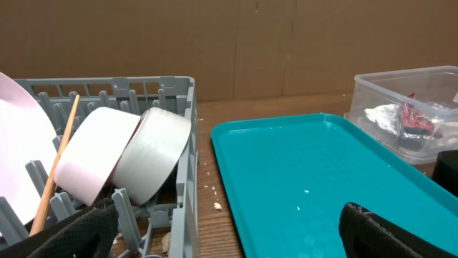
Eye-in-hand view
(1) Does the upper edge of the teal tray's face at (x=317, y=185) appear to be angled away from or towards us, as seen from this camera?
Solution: away
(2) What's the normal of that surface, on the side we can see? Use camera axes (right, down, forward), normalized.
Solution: x=0.01, y=-0.87, z=-0.50
